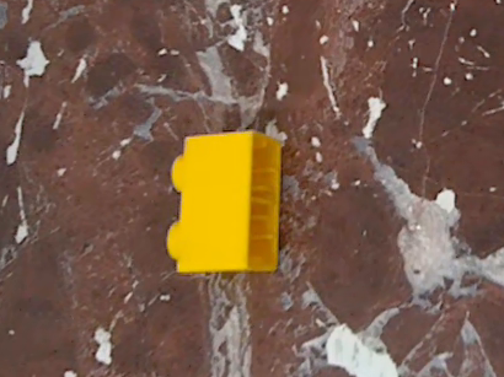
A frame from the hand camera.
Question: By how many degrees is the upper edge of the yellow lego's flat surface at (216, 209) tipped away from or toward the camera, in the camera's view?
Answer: Away from the camera by 6°

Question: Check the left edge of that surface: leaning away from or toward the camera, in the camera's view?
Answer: Away from the camera

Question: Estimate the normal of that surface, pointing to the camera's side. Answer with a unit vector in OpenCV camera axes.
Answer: x=-0.48, y=-0.11, z=-0.87

